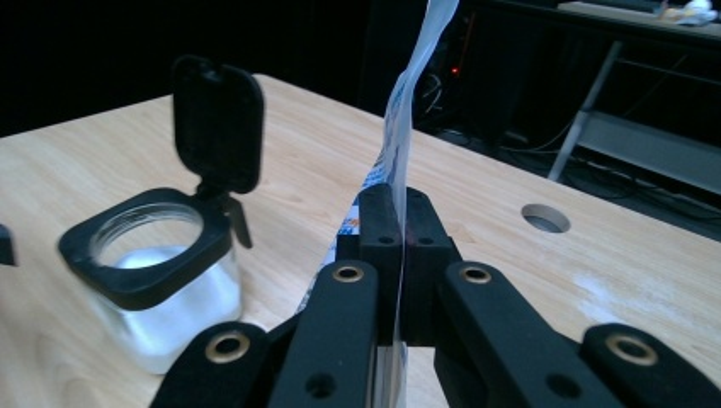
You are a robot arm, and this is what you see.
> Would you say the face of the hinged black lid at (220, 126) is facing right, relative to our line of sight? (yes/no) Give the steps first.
Normal (right, down, forward): x=-0.48, y=0.33, z=-0.81
Result: no
